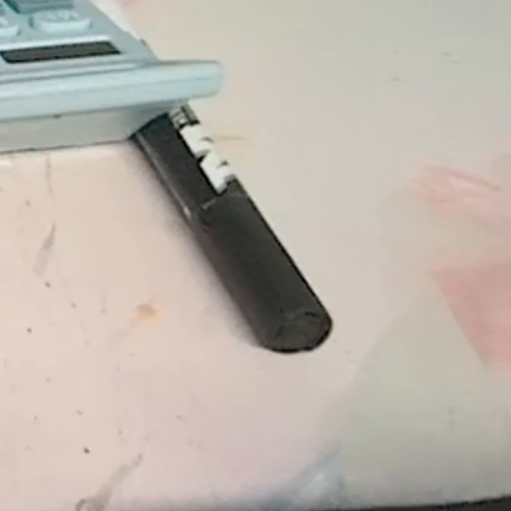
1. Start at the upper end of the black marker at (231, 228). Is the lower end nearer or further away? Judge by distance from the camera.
Nearer.
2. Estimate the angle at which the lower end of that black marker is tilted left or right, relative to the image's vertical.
Right by 32°.
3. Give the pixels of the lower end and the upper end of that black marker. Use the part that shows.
(309, 350) and (158, 113)
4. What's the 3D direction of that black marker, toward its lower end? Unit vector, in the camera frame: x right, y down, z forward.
[0.42, 0.69, -0.59]
